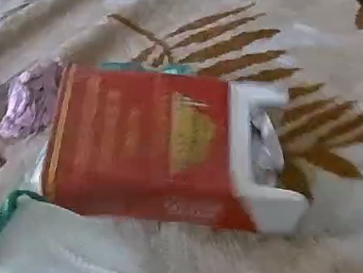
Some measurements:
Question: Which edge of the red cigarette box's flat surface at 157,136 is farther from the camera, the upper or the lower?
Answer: Upper

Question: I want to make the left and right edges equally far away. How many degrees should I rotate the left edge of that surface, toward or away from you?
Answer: 0°

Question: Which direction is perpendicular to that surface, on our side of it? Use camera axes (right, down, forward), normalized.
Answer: [0.04, -0.55, -0.84]

